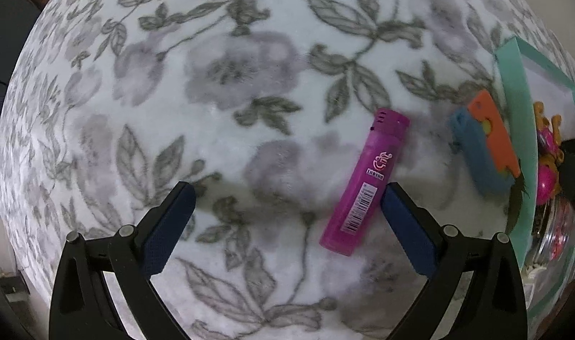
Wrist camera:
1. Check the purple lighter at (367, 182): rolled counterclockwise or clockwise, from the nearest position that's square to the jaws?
Clockwise
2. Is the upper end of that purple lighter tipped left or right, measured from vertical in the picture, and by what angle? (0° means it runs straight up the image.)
24° right
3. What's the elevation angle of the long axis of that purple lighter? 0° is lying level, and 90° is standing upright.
1°
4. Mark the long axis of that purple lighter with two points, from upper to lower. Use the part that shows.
(394, 110) and (333, 251)
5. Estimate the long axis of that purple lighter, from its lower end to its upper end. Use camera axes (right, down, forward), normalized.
(0.43, -0.90, -0.02)
